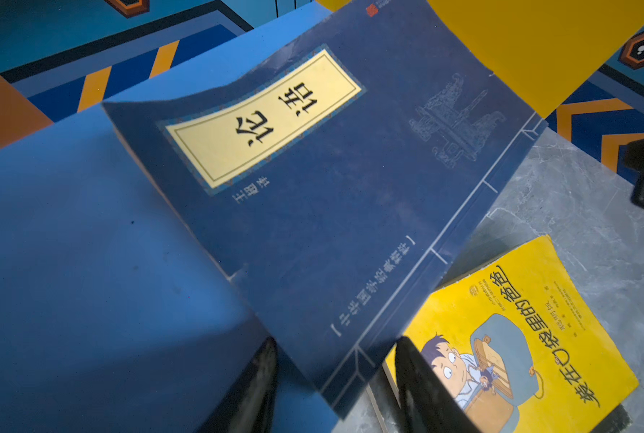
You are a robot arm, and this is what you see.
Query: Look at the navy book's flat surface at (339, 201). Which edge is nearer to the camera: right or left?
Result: left
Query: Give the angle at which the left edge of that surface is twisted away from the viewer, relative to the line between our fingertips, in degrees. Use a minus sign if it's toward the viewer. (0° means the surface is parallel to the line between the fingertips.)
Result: -10
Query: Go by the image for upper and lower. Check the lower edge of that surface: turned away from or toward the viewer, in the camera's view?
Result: toward
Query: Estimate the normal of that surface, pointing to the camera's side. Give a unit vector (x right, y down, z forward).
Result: [0.13, -0.37, -0.92]
